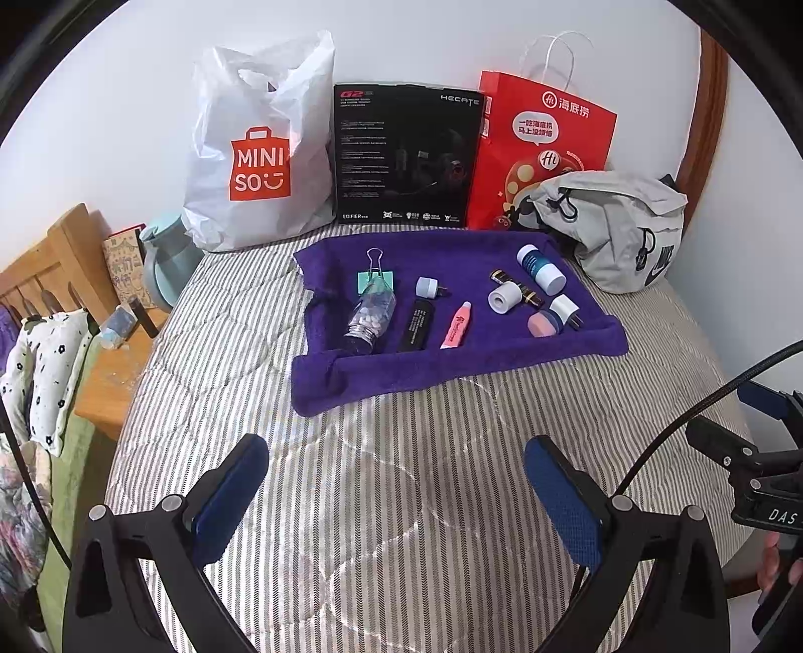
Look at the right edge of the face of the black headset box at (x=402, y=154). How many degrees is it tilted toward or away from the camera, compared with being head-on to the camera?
3° away.
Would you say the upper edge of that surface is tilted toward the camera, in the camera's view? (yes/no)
Yes.
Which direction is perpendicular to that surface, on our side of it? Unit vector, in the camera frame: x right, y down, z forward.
[0.05, 0.72, -0.69]
